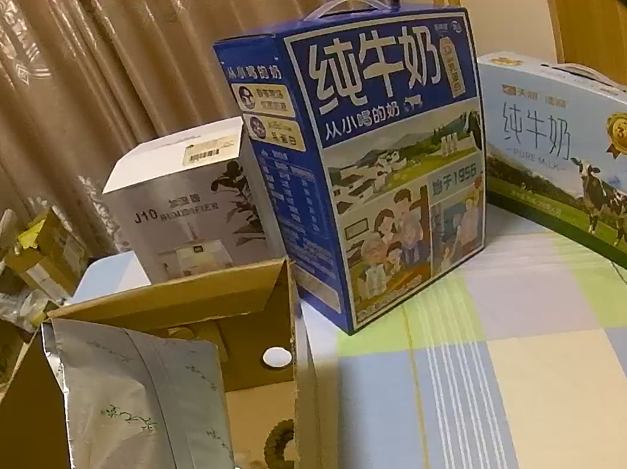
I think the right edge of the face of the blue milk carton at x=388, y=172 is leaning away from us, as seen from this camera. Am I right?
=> Yes.
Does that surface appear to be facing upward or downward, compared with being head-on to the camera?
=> Down.
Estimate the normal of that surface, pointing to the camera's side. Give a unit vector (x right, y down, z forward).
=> [0.59, 0.32, -0.74]
